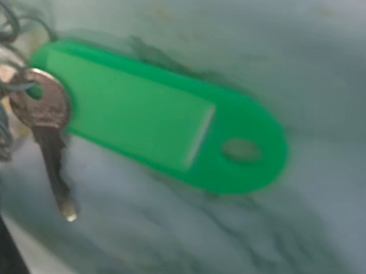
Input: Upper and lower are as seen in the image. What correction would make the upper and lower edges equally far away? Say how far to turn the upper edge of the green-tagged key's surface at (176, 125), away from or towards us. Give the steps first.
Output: Normal (right, down, forward): (-0.03, 0.48, -0.88)
Result: turn it away from us by 27°
